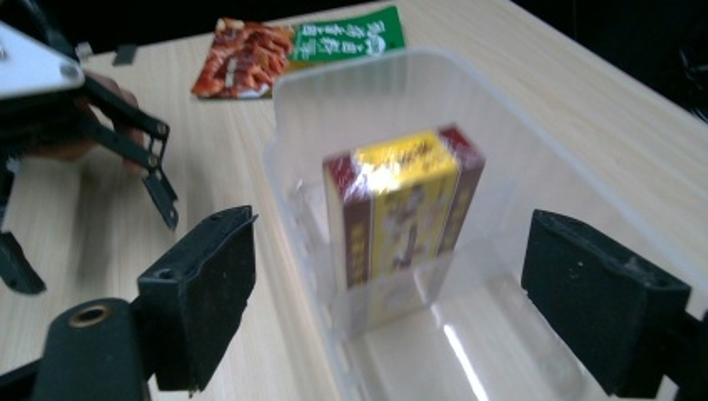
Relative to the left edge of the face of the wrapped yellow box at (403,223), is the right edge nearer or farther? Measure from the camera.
Farther.
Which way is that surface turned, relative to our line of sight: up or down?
Down.
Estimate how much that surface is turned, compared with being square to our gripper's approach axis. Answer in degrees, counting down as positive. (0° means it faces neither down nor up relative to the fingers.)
31
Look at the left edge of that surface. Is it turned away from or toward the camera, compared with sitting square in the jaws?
Toward.
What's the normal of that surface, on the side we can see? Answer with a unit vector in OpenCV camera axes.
x=0.35, y=0.71, z=-0.61
